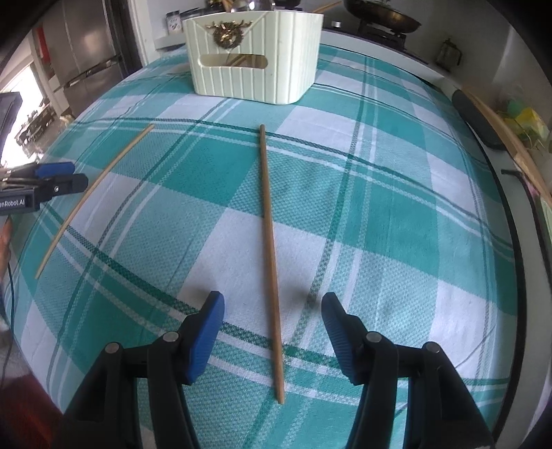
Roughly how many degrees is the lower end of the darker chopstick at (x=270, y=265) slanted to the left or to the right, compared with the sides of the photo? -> Right by 4°.
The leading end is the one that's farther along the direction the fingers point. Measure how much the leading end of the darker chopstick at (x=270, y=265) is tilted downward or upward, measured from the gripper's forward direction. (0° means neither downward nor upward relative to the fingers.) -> Up by 50°.
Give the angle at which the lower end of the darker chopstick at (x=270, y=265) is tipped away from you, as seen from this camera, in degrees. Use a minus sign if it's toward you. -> -30
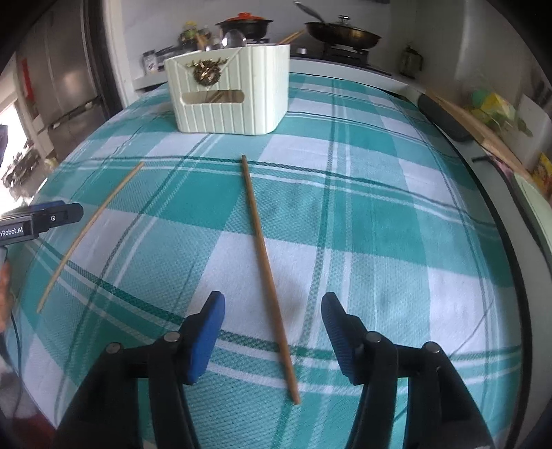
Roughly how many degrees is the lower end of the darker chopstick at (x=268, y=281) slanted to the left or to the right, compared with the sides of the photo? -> Right by 12°.
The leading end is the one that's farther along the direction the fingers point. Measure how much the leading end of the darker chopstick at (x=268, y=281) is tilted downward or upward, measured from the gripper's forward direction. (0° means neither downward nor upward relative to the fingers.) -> Up by 40°.
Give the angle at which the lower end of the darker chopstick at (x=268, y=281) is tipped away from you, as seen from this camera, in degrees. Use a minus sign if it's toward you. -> -34
